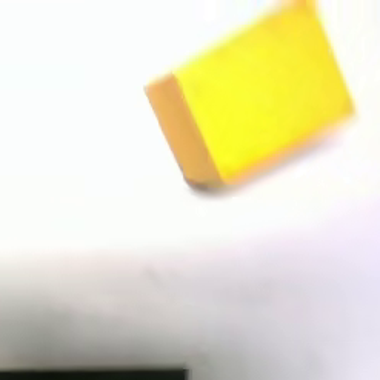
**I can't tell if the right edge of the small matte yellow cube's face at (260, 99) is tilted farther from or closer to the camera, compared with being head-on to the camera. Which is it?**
Farther from the camera

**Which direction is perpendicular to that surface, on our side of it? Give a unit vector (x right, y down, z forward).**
(0.28, 0.01, -0.96)

